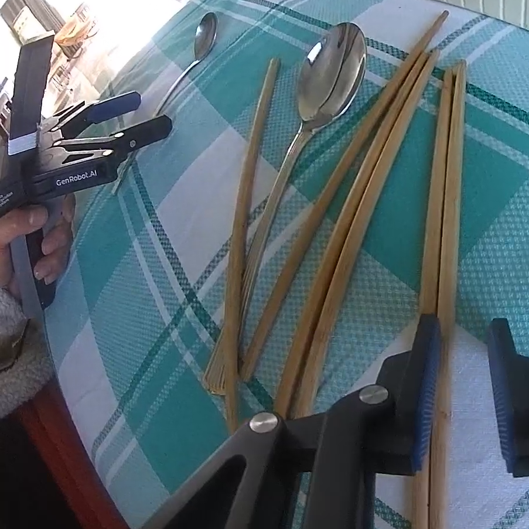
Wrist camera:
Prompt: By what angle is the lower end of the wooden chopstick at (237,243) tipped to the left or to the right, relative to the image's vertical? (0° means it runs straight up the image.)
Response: 7° left.

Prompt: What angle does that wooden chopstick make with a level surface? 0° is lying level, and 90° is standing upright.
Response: 1°.

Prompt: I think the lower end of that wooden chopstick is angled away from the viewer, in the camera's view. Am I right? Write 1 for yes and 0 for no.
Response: 0

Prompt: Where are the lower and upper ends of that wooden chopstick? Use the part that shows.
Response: (236,432) and (279,58)

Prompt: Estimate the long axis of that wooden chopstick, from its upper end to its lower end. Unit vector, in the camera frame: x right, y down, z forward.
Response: x=-0.08, y=0.94, z=-0.33

